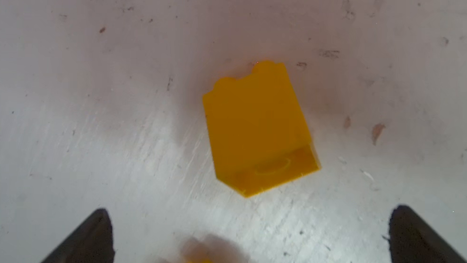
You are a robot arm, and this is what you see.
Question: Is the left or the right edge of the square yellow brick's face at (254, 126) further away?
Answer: the left edge

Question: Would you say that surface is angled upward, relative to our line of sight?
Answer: yep

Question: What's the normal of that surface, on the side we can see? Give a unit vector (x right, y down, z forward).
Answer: x=-0.30, y=-0.28, z=-0.91

